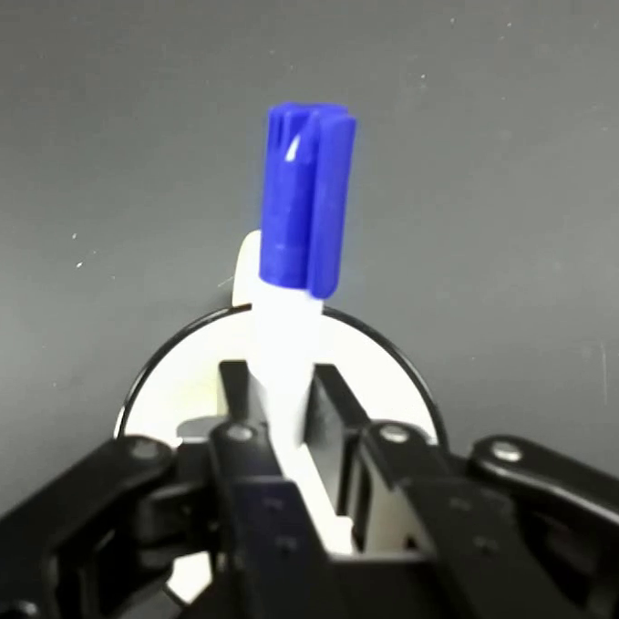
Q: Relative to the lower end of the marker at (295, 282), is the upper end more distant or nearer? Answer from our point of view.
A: Nearer.
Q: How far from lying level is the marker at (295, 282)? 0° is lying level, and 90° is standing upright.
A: 34°.
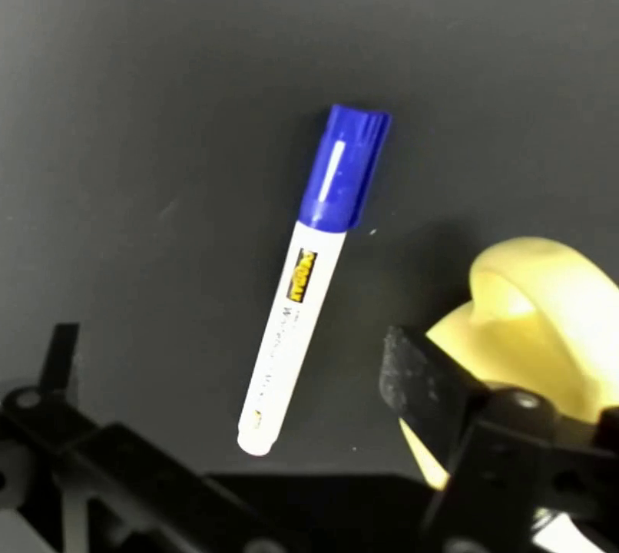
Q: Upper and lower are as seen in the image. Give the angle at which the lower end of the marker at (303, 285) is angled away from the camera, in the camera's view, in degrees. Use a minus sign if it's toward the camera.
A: 26
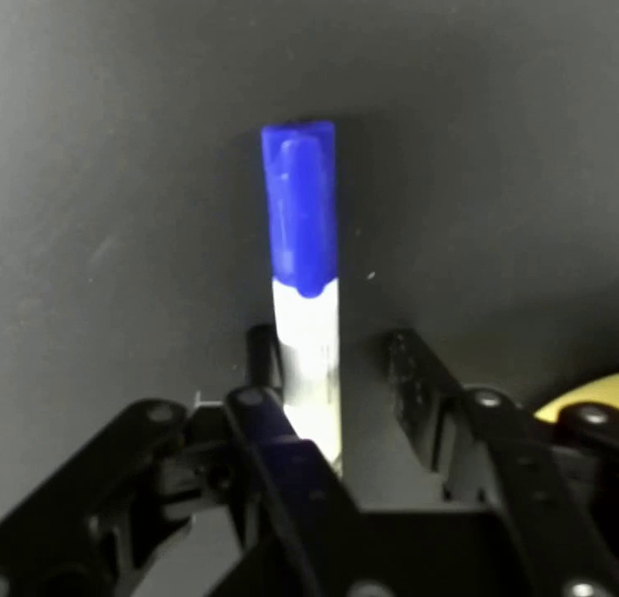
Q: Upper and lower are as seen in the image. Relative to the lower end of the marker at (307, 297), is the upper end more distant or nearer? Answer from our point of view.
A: Nearer.
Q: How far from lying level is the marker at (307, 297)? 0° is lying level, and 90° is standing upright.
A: 1°.
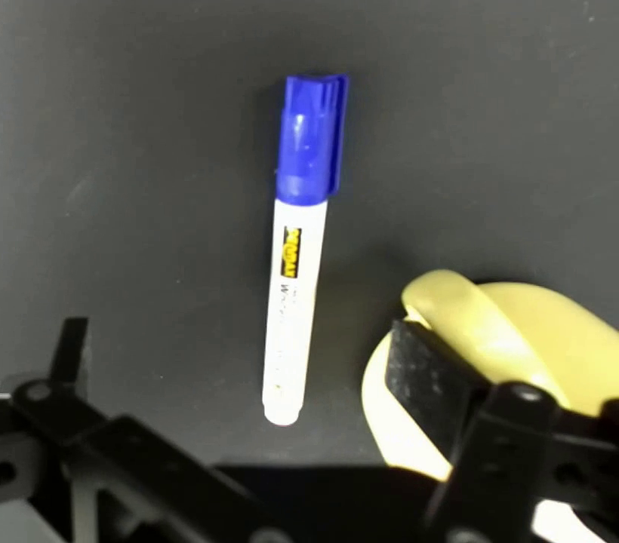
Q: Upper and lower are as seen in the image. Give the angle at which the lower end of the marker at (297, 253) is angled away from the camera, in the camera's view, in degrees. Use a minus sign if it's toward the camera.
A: 31
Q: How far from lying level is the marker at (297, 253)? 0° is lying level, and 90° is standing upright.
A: 1°.
